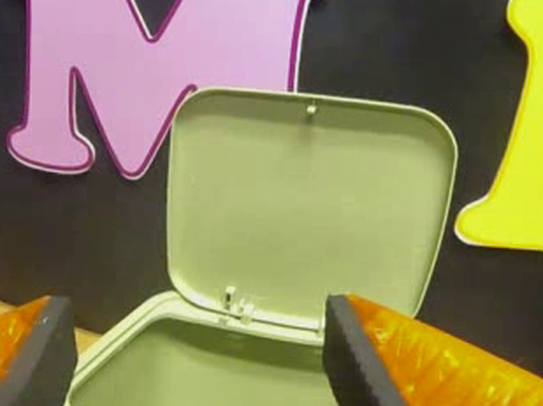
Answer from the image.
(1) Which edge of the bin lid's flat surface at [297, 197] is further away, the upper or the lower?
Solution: The lower edge.
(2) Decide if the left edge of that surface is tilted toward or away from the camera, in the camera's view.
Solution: Away from the camera.
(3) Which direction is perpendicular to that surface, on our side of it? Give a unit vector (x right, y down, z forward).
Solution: (-0.26, 0.34, -0.90)
